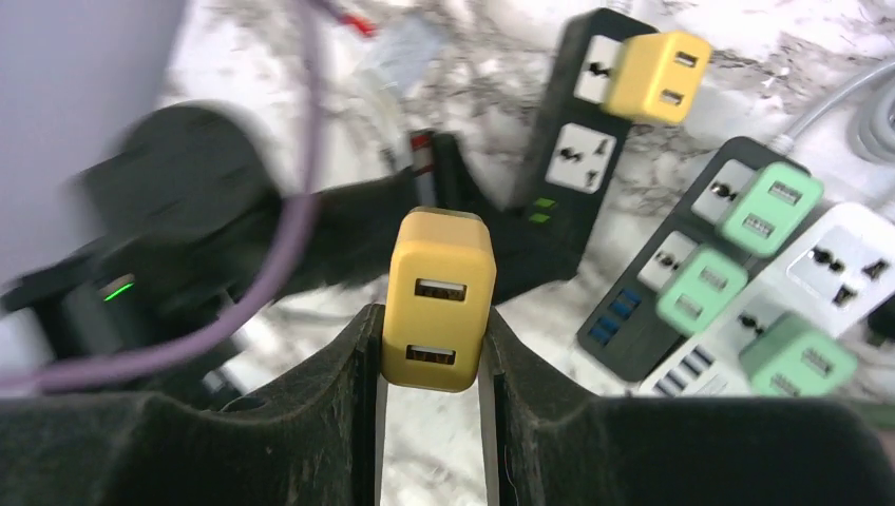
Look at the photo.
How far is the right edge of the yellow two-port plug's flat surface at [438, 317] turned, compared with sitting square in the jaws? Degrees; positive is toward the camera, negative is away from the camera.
3
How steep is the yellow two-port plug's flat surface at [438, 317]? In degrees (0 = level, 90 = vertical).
27 degrees
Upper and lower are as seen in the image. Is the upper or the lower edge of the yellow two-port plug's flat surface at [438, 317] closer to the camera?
the upper edge
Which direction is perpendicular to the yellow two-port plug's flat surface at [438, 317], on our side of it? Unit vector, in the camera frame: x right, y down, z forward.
x=-0.06, y=0.33, z=-0.94
